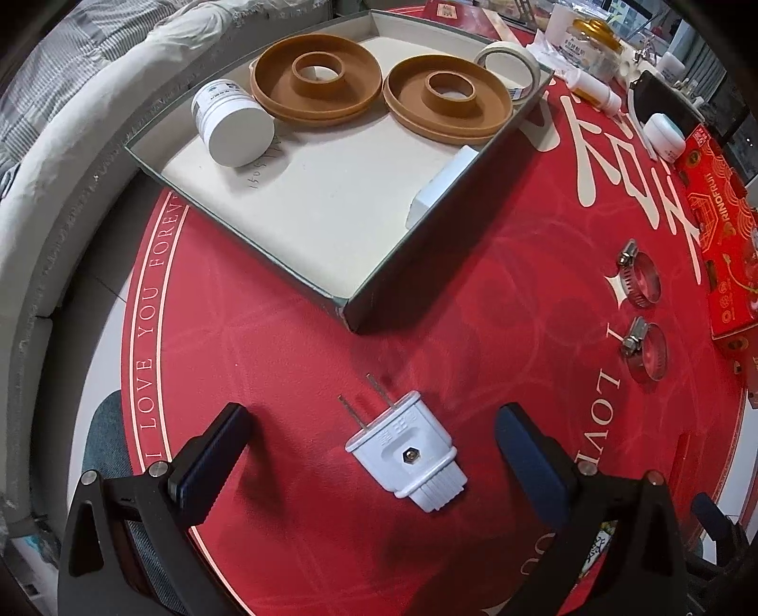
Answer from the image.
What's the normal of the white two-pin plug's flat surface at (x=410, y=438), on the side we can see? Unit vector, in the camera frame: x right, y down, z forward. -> x=0.03, y=-0.27, z=-0.96
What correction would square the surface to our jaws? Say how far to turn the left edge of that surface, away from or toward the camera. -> 0 degrees
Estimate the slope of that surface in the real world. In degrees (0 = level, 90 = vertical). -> 2 degrees
